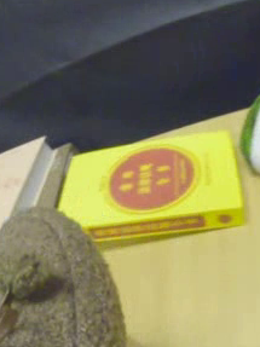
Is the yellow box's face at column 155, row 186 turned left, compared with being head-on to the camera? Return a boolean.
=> true
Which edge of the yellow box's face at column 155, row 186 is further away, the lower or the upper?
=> upper
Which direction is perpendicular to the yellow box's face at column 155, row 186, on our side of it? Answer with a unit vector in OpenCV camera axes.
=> (-0.28, -0.70, -0.66)
